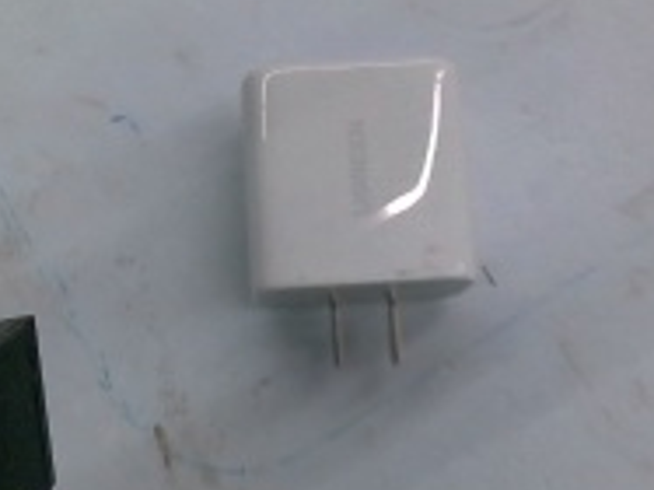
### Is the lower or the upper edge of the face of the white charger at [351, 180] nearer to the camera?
the lower edge

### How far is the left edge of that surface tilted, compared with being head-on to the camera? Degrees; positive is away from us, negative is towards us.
-3

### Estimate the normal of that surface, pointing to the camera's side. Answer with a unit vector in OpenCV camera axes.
x=0.02, y=-0.24, z=-0.97

